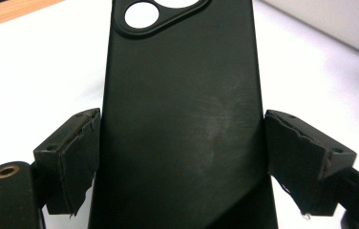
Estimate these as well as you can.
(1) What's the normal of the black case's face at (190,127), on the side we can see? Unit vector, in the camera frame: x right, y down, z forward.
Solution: x=0.10, y=-0.22, z=-0.97
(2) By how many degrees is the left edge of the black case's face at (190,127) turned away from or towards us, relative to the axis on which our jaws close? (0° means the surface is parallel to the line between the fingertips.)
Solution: towards by 1°
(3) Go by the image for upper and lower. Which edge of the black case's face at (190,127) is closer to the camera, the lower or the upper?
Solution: lower
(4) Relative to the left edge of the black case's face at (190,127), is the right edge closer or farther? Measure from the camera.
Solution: farther
